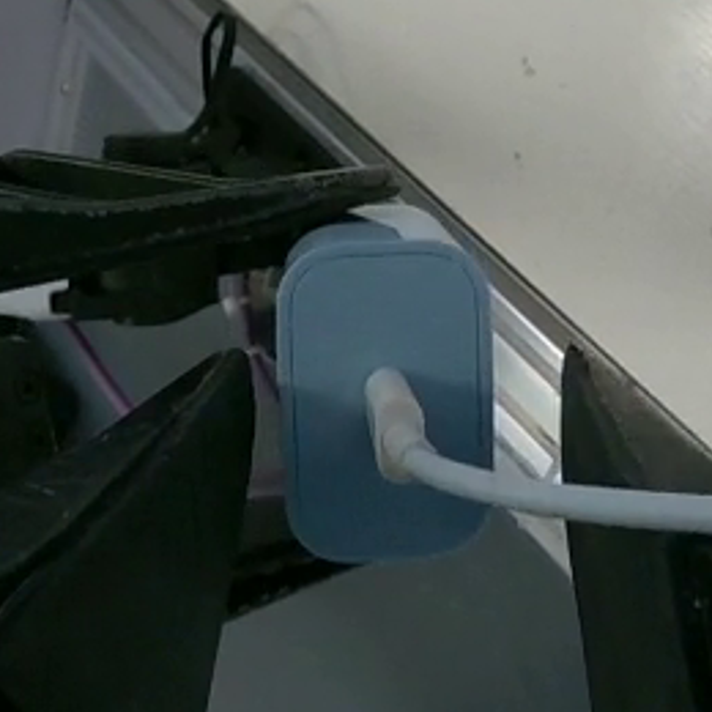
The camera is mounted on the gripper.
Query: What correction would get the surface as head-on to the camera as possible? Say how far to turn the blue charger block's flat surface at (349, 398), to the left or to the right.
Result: Turn it 2 deg right.
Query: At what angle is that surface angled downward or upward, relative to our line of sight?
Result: 18 deg down.
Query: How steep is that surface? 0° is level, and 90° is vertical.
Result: 48 deg.
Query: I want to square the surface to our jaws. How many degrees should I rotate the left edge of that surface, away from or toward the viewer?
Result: Turn it 3 deg away from the viewer.
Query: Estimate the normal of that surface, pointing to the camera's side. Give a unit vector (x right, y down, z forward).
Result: x=-0.03, y=0.27, z=-0.96
